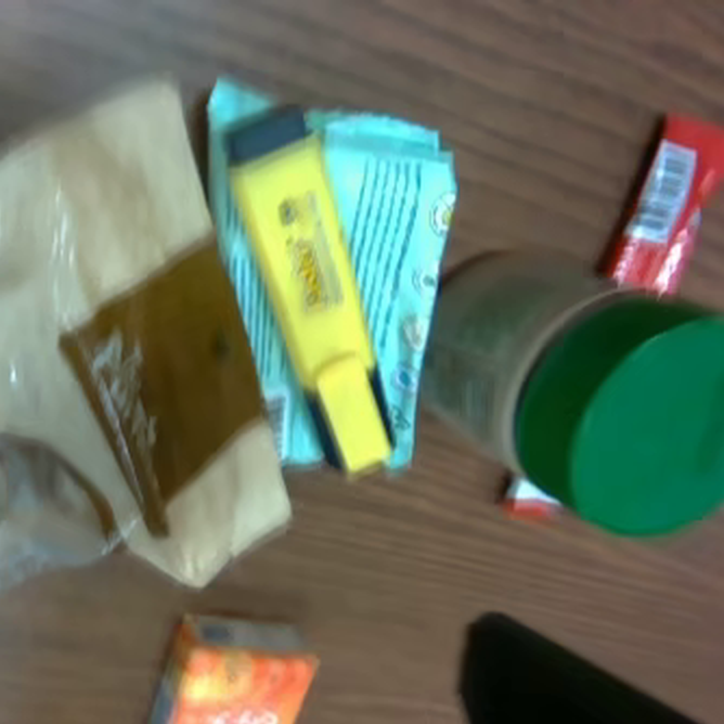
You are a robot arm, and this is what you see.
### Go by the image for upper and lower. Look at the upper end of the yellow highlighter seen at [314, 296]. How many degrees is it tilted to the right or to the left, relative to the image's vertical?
to the left by 17°

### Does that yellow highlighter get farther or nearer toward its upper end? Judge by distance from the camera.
nearer

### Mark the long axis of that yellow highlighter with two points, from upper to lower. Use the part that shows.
[259, 117] and [367, 471]

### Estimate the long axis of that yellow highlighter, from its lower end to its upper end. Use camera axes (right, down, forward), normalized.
[-0.23, -0.84, -0.49]

